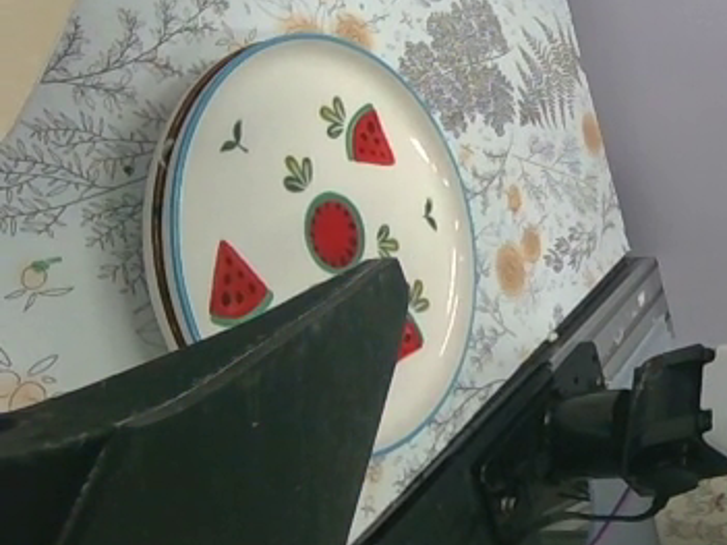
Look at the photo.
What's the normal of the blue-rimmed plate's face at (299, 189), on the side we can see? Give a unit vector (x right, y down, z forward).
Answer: [0.76, -0.11, -0.64]
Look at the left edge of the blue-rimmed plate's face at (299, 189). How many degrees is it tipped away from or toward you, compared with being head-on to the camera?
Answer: Toward me by 47 degrees
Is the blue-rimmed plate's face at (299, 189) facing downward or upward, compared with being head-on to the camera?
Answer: Upward
